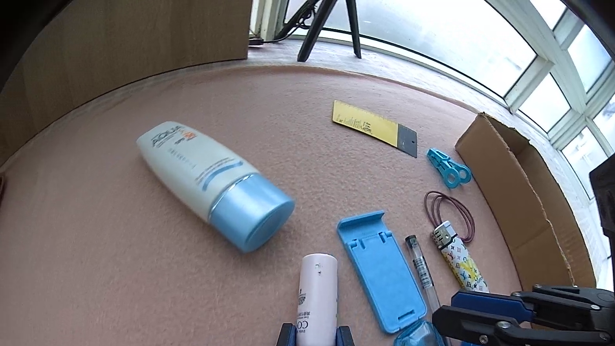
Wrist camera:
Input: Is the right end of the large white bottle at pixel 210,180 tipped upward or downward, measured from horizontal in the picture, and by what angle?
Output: 39 degrees downward.
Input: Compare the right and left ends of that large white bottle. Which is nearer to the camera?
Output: The right end.
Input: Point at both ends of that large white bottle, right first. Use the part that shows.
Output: 276,233 and 145,128
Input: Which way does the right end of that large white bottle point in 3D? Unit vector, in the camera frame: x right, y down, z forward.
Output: (0.77, 0.54, -0.34)
